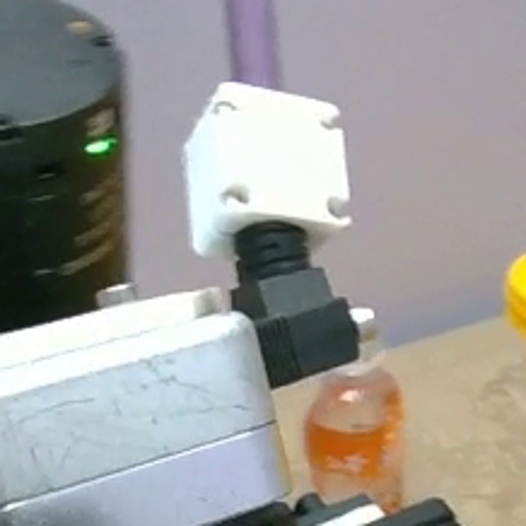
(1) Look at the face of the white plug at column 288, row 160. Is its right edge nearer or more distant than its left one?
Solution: More distant
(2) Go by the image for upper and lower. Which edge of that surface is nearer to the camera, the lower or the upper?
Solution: Lower
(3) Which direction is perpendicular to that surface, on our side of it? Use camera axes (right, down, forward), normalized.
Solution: (0.32, -0.43, -0.84)
